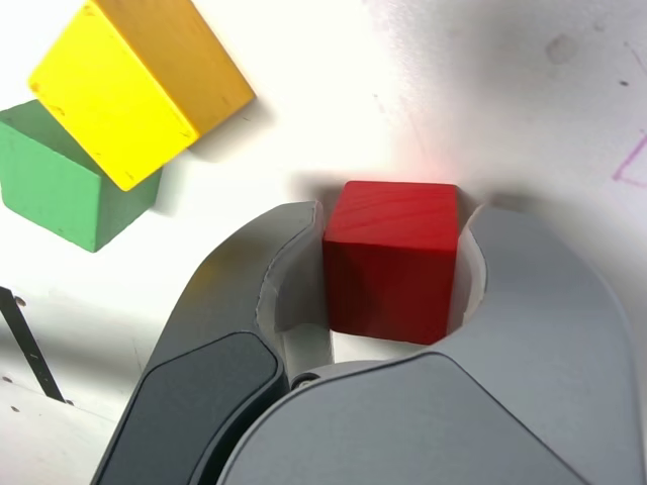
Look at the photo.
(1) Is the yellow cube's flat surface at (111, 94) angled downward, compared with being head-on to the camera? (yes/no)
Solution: Yes.
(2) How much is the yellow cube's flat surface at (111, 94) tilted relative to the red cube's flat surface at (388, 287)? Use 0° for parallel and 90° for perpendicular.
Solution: 4 degrees.
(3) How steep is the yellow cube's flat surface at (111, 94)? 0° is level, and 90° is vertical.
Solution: 2 degrees.
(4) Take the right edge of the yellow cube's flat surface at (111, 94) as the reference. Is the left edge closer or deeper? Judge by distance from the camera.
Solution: Deeper.
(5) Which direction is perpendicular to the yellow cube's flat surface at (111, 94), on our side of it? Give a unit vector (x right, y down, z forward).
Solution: [-0.25, 0.54, -0.80]
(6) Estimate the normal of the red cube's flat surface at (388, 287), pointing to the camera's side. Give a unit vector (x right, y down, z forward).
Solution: [-0.25, 0.48, -0.84]
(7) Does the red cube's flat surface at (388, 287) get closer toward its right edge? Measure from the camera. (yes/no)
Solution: Yes.
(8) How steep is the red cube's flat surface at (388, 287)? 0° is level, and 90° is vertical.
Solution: 7 degrees.
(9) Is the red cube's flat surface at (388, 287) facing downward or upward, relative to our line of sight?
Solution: Downward.
